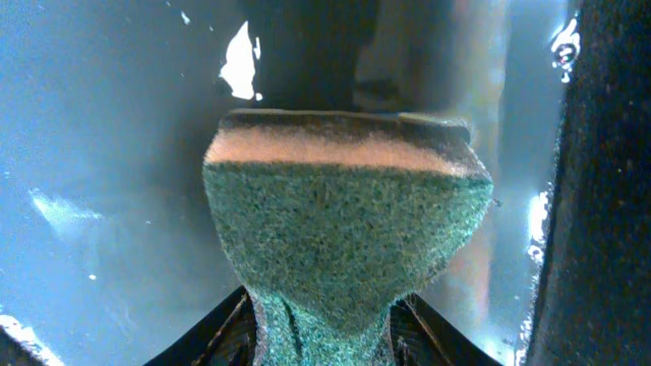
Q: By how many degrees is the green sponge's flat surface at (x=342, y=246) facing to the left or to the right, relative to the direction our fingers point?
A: left by 2 degrees
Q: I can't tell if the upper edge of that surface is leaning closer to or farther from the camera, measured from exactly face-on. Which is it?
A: closer
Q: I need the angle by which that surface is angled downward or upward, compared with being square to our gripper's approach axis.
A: down by 2 degrees
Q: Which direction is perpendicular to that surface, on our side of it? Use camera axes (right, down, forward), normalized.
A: x=-0.03, y=0.45, z=-0.89
